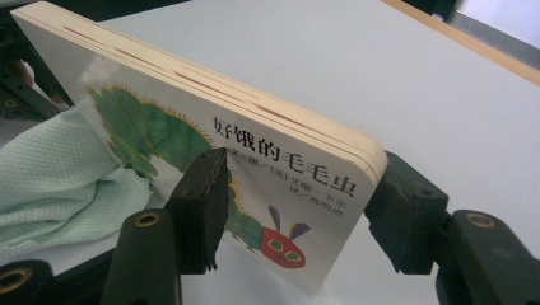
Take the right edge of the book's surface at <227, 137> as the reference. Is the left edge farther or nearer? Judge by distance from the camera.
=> farther
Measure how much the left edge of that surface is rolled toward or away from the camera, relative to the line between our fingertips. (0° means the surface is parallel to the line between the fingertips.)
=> 30° away
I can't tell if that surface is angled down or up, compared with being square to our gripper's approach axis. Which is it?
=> down
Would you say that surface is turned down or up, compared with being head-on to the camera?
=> down
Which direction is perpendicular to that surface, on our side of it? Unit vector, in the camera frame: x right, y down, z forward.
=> x=-0.50, y=0.63, z=-0.60
